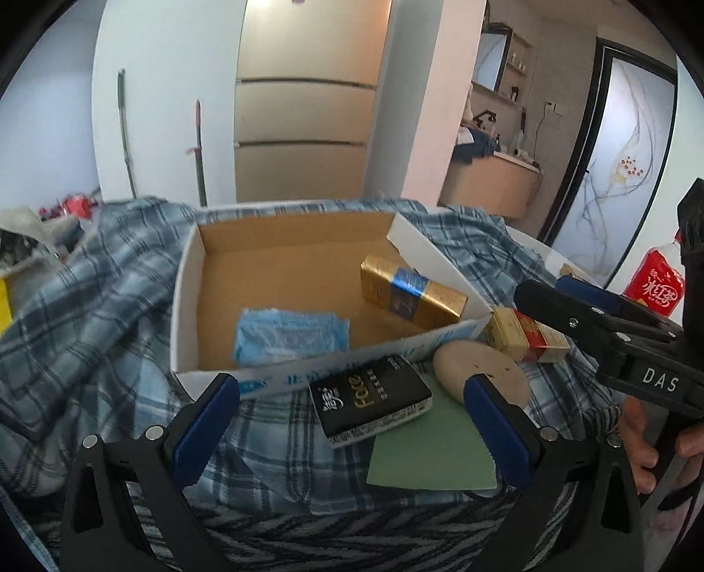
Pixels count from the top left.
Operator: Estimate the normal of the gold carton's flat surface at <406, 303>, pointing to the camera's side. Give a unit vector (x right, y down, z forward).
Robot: x=-0.55, y=0.69, z=-0.47
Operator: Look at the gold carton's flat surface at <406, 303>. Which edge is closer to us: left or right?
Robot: The right edge
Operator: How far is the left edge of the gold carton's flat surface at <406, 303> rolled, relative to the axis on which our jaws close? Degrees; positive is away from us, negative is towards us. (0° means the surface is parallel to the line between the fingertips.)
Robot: 33
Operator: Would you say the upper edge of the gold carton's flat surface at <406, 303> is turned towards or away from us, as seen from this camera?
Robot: Towards us
